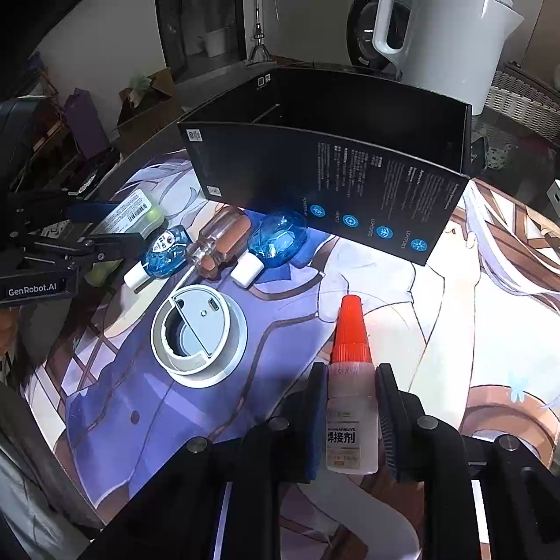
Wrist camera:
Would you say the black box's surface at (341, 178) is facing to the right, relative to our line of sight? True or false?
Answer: False.
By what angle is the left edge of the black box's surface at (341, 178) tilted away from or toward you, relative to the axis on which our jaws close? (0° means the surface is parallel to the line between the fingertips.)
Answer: Away from me by 19°.
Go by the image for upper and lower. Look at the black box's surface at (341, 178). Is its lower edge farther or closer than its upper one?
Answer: Farther.
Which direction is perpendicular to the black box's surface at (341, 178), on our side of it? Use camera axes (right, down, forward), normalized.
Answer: [-0.44, 0.80, -0.40]
